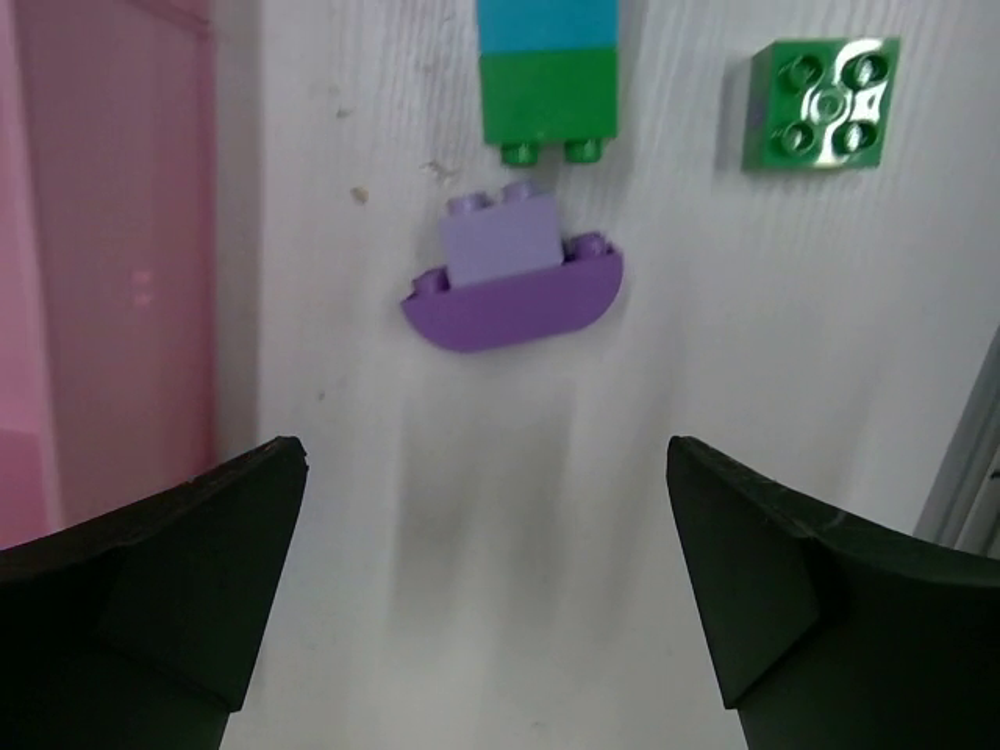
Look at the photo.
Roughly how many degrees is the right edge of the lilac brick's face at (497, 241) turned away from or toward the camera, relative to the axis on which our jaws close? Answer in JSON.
{"direction": "toward", "degrees": 9}
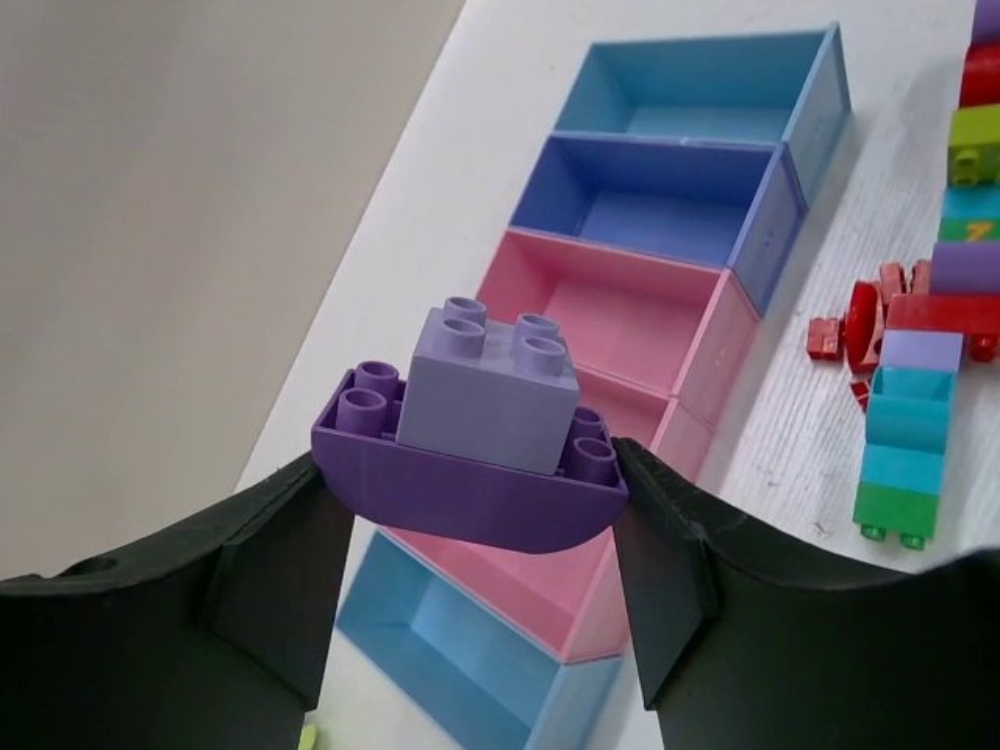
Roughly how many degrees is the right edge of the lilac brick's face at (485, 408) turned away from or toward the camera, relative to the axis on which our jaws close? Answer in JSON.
{"direction": "toward", "degrees": 1}
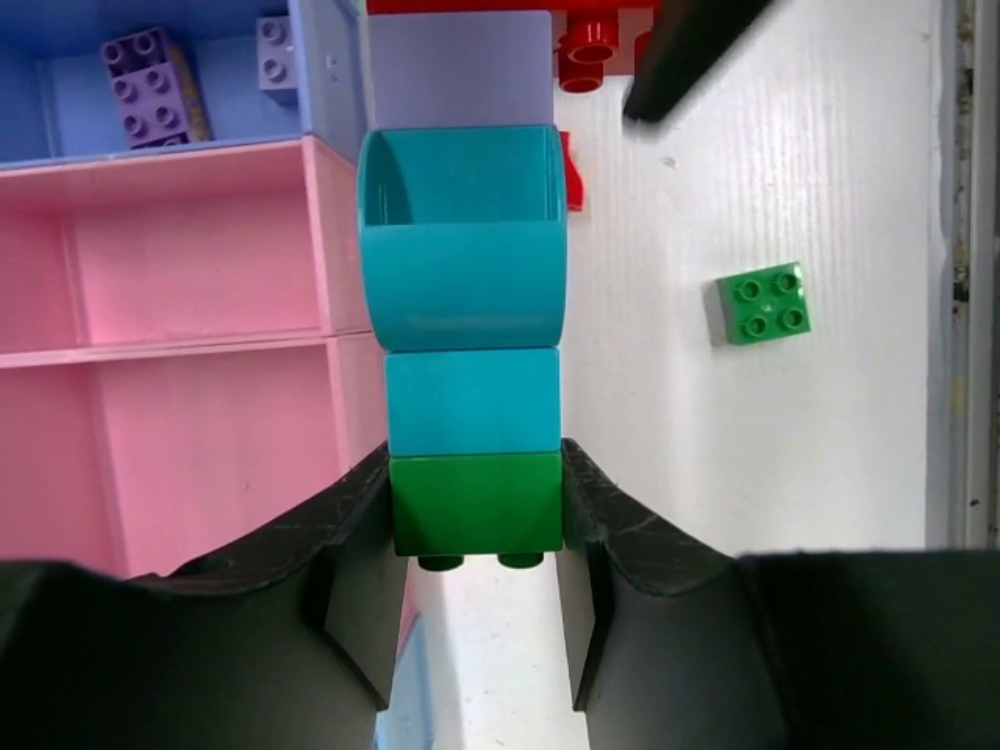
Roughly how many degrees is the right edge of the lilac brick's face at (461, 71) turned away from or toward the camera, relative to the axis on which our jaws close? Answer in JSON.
{"direction": "away", "degrees": 1}
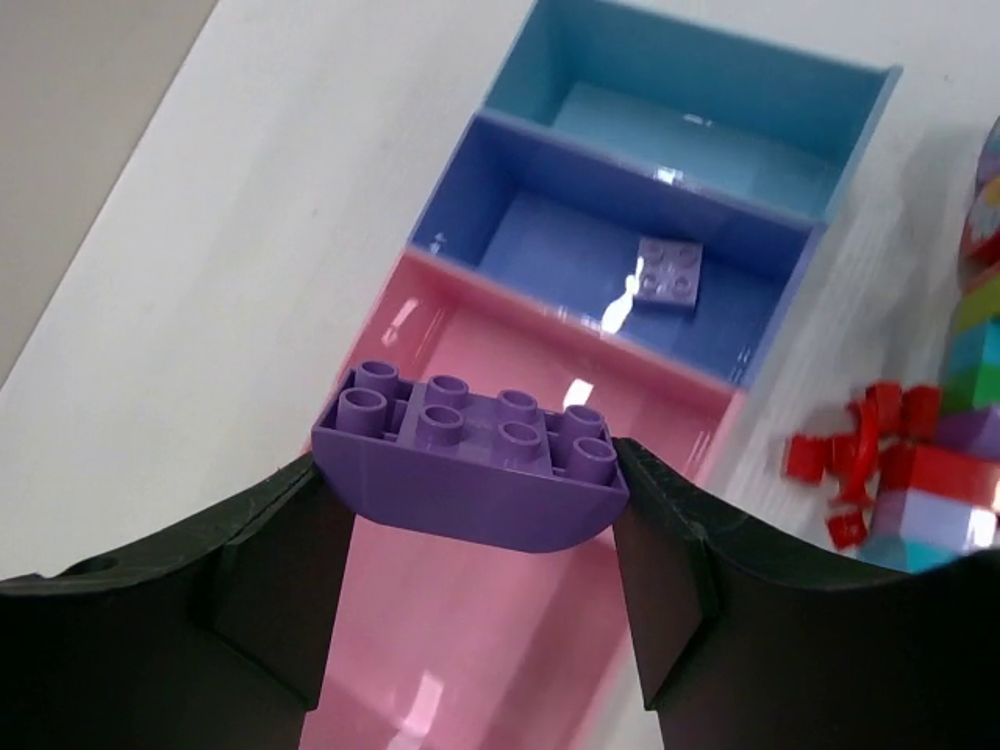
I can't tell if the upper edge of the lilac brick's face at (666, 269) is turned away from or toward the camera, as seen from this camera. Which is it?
Away
